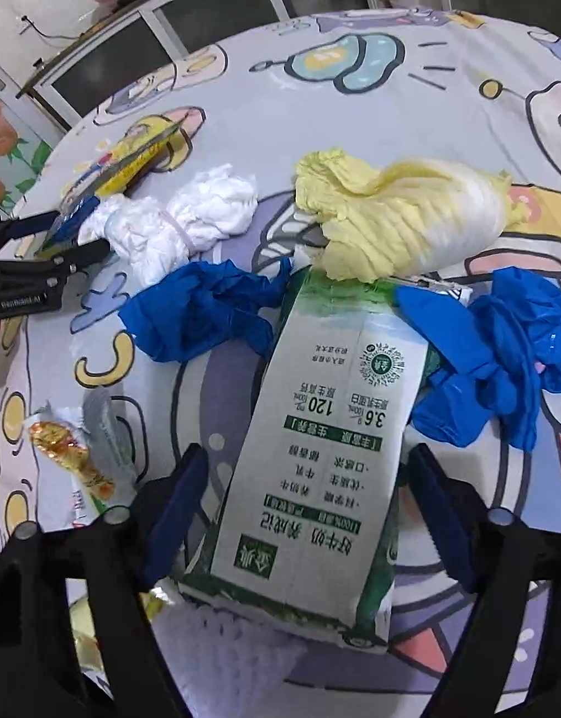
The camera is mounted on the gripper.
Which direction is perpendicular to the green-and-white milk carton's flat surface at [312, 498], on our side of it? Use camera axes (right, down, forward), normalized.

[-0.29, -0.25, -0.93]

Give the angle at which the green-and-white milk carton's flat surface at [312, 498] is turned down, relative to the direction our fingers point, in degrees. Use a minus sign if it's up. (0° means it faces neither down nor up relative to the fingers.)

-29

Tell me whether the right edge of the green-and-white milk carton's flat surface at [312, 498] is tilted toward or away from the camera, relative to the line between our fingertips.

Toward.

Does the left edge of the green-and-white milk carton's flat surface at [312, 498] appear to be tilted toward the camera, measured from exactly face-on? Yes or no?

No.

